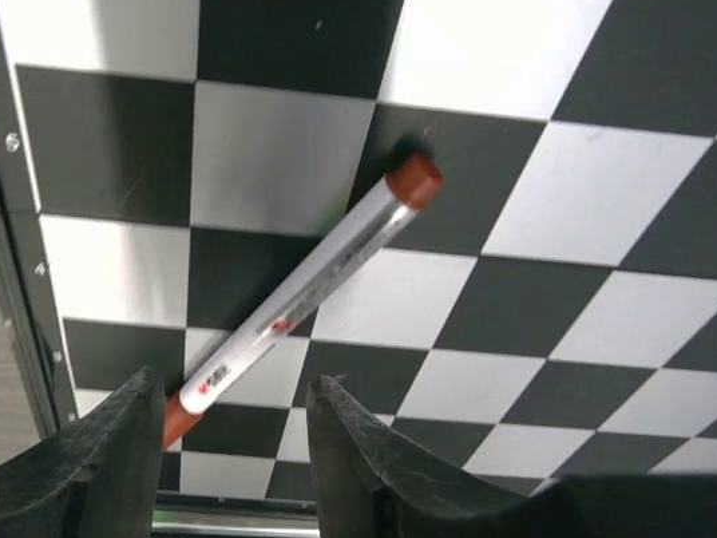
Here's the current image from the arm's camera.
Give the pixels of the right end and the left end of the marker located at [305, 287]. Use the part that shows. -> [434, 159] and [182, 409]
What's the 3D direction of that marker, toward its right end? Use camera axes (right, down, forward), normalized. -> x=0.64, y=-0.61, z=-0.46
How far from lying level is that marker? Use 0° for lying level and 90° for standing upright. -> 1°
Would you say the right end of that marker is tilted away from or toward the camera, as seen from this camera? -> toward the camera
